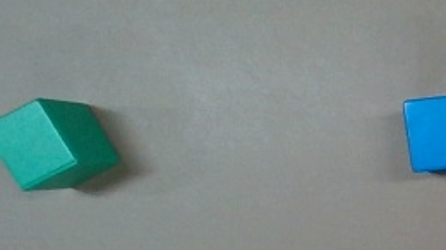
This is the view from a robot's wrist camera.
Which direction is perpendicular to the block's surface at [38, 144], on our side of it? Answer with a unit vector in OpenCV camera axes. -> (-0.44, -0.03, -0.90)
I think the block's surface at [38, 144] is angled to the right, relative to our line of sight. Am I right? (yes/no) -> No
